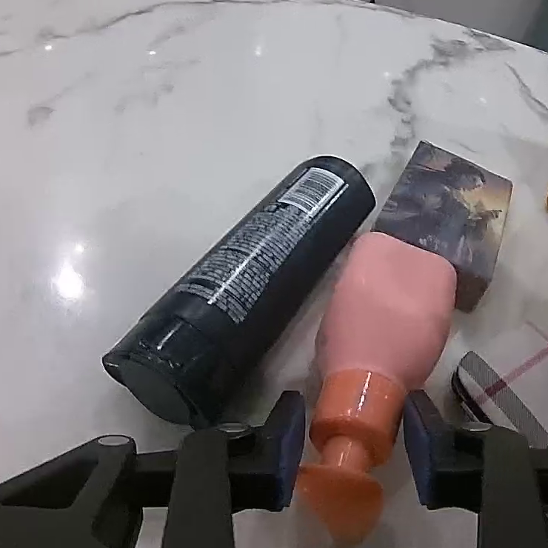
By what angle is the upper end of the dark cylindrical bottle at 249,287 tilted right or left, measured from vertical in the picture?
39° right
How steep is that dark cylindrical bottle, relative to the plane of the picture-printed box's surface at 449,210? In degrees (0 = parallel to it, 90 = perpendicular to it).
1°
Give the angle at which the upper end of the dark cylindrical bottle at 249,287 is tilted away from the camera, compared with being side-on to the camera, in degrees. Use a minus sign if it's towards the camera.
40
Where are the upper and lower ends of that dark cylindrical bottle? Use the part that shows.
351,163 and 151,413
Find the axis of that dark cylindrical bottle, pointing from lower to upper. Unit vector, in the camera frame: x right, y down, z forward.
[0.48, -0.61, 0.63]
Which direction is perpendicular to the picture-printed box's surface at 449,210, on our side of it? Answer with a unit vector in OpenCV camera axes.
[0.17, -0.66, -0.73]
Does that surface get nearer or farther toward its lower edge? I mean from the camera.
nearer
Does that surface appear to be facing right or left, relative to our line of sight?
right
